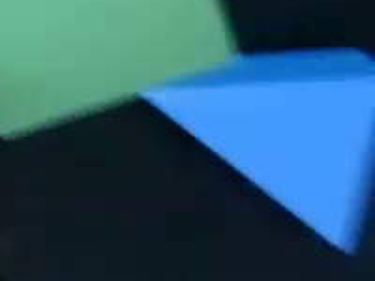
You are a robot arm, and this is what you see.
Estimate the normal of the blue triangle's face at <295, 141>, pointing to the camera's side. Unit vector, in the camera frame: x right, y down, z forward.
(0.30, 0.63, -0.72)

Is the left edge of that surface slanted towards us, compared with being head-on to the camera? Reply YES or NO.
YES

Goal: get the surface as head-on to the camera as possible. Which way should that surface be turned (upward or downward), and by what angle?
turn it 42 deg up

